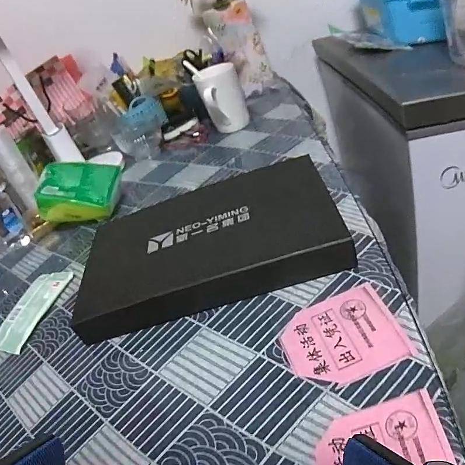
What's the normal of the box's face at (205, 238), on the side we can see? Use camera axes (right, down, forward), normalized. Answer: [-0.32, -0.76, -0.56]
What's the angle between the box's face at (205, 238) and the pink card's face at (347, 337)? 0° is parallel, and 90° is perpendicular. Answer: 1 deg.
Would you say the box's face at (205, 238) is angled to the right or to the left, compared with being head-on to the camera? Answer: Left.
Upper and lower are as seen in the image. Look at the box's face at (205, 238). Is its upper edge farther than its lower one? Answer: Yes.
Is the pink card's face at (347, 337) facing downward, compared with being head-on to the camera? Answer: No.
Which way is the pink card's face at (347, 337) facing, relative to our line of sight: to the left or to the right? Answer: Left.
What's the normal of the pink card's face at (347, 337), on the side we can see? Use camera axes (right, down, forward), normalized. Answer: [-0.32, -0.77, -0.55]
